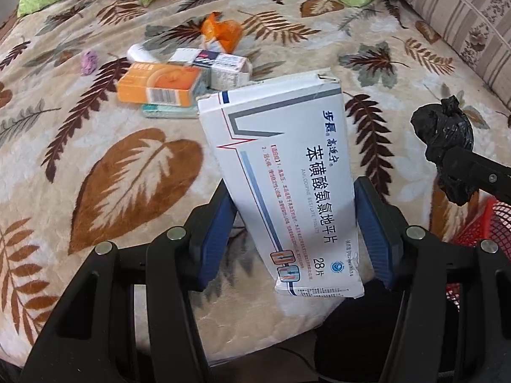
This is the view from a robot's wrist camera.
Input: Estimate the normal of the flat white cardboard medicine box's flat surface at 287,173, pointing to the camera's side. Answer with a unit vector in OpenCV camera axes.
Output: [-0.05, 0.63, -0.78]
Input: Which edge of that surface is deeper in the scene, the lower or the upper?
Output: Lower
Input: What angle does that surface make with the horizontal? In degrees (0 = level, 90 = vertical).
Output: 67°
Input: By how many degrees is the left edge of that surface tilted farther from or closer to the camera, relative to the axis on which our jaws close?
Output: 5° closer
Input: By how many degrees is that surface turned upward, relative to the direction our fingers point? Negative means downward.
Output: -7
